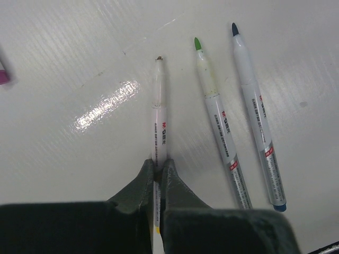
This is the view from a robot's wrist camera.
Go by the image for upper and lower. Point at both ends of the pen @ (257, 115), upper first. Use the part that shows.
(233, 23) and (280, 211)
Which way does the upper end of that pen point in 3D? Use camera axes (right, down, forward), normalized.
[-0.34, -0.91, -0.24]
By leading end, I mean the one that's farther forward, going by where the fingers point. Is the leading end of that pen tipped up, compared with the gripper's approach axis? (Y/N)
Y
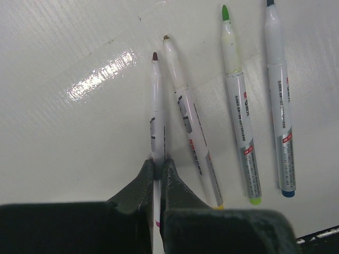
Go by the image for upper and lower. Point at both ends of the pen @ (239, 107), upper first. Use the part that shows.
(222, 5) and (255, 205)
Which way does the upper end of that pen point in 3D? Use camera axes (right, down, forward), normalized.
[-0.28, -0.89, -0.37]
